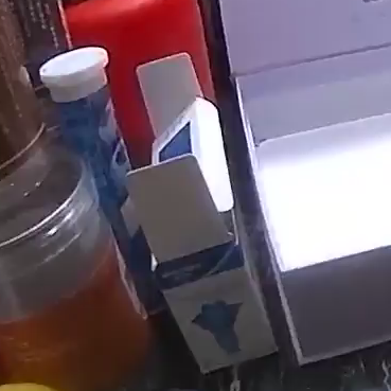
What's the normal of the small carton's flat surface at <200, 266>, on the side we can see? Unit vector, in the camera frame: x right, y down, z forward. [0.07, 0.53, -0.84]
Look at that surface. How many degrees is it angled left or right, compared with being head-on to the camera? 7° right.
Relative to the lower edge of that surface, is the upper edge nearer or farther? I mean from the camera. Nearer.
